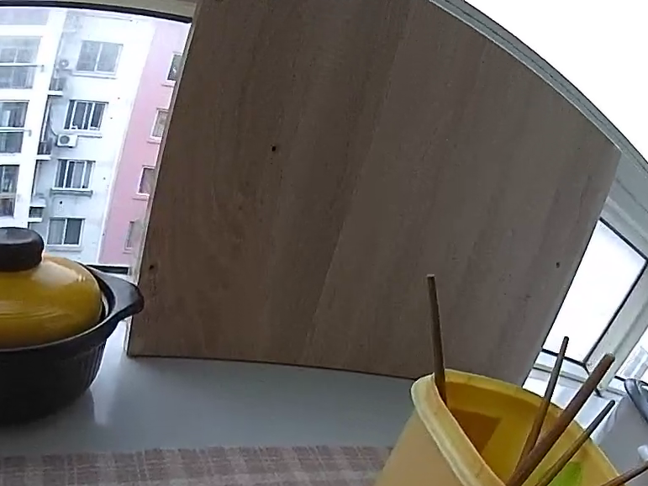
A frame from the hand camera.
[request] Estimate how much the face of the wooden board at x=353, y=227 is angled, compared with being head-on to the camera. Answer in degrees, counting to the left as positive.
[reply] -32
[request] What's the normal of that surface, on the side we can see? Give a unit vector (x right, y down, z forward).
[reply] (0.46, 0.26, -0.85)
